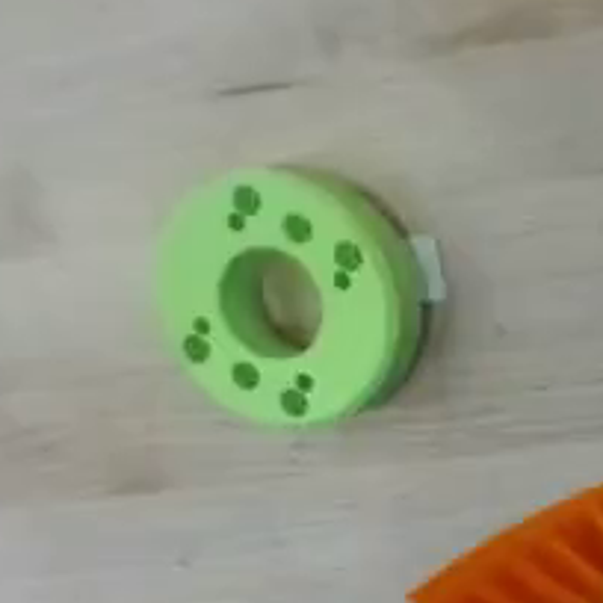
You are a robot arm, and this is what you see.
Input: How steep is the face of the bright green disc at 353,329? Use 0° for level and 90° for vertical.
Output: 1 deg
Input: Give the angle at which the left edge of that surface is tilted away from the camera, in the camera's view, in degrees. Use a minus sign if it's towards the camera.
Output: 34
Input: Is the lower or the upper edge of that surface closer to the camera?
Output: upper
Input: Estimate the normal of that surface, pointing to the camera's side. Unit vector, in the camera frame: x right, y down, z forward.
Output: (-0.58, 0.12, -0.80)
